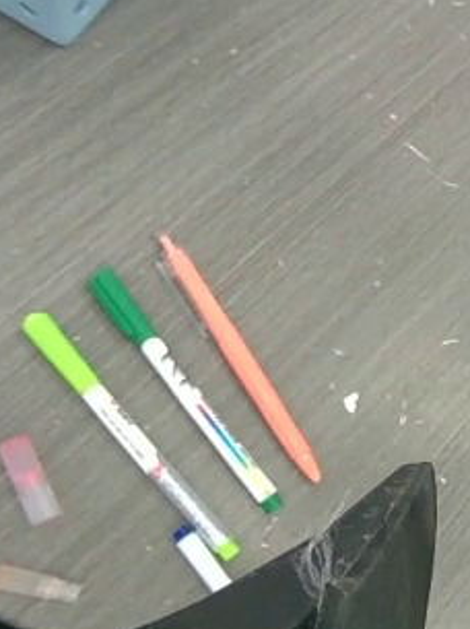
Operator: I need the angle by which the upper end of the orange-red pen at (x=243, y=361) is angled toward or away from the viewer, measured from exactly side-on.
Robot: Away by 12 degrees.
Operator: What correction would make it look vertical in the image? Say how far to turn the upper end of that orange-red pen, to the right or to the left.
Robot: Turn it right by 33 degrees.
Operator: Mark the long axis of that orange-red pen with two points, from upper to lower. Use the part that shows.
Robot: (x=162, y=234) and (x=319, y=480)
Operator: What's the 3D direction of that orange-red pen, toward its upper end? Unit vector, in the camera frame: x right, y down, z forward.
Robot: (-0.50, -0.83, 0.25)
